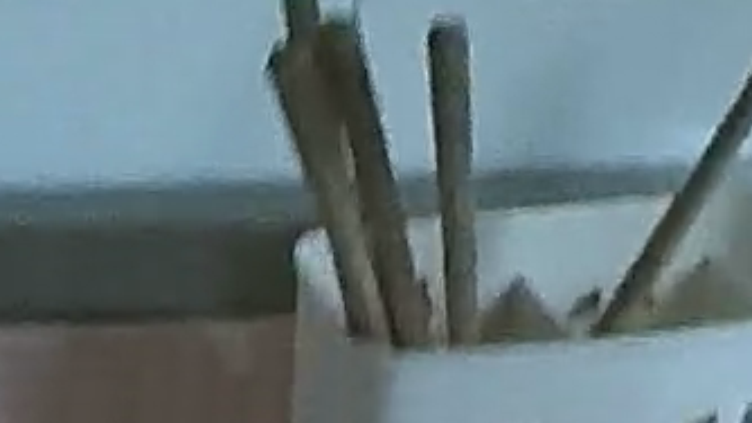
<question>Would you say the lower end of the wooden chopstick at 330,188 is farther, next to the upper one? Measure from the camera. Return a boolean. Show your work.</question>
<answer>Ends: lower 374,337; upper 287,38
Axis, upper to lower (right, down, forward): x=0.16, y=0.62, z=0.76
Result: True</answer>
